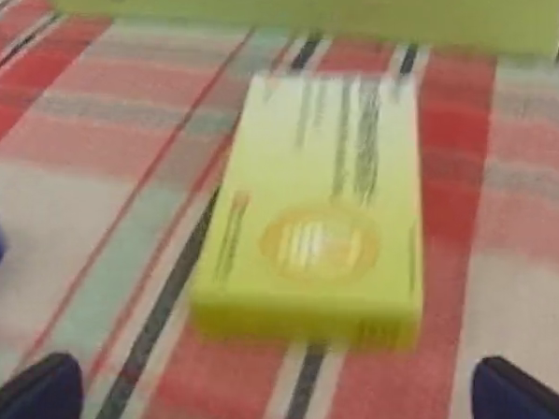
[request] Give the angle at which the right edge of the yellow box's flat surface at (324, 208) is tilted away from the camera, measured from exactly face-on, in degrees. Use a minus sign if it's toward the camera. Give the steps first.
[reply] Normal (right, down, forward): x=-0.07, y=-0.69, z=-0.72
Result: -2
